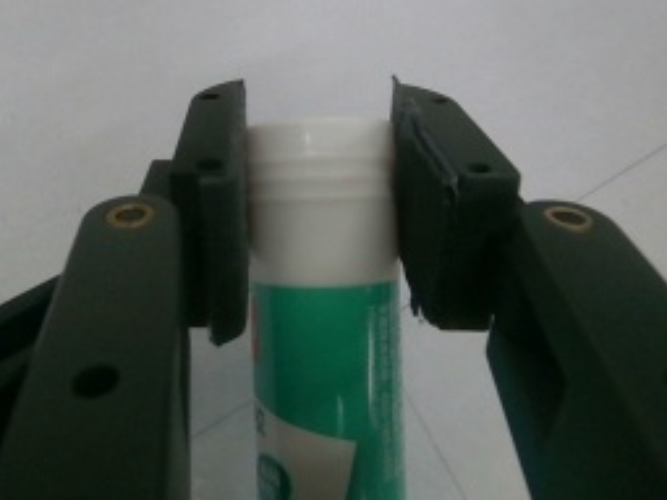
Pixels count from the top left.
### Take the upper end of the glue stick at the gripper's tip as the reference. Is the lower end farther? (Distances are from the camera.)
yes

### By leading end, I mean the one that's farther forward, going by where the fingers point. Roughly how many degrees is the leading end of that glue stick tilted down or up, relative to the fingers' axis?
72° up

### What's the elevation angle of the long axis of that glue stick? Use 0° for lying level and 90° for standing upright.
16°

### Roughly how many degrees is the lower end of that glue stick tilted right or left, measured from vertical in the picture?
1° right

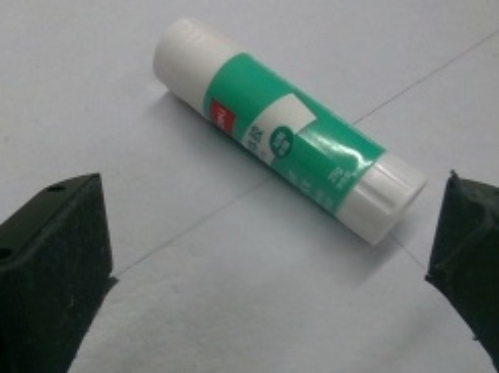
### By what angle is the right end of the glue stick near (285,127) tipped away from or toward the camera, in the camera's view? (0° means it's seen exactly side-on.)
23° toward

